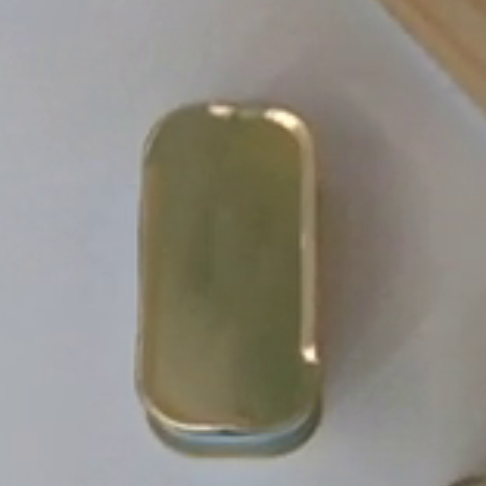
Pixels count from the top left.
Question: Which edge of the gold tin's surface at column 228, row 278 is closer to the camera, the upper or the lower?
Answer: the lower edge

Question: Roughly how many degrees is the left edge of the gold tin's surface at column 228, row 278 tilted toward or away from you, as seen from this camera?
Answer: away from me by 2°

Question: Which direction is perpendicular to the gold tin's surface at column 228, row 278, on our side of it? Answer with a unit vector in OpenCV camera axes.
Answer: (-0.01, -0.28, -0.96)

